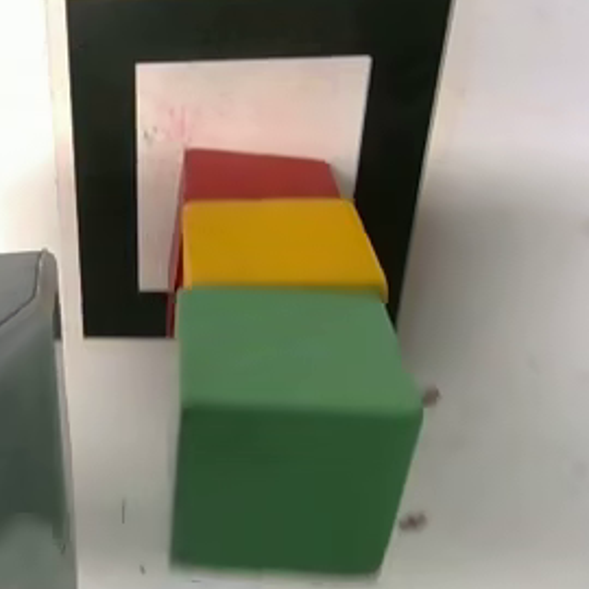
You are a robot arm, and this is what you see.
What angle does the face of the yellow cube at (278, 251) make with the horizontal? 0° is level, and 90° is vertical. 90°
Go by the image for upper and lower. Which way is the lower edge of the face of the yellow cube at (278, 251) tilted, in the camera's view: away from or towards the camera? Towards
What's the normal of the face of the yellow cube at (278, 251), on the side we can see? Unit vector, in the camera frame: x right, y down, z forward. x=0.08, y=-0.87, z=-0.49
